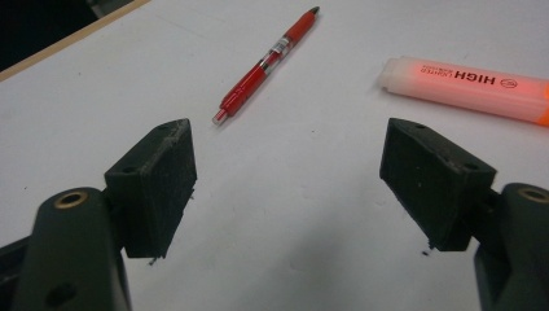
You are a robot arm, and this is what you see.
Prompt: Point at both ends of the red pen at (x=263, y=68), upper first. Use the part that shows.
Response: (x=318, y=7) and (x=213, y=123)

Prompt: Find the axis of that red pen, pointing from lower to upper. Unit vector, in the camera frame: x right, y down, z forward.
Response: x=0.53, y=-0.74, z=0.41

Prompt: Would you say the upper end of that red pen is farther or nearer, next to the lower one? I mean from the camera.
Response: farther

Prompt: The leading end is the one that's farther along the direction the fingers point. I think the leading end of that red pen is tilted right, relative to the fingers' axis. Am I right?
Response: yep

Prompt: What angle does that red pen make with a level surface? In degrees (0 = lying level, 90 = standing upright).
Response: 1°

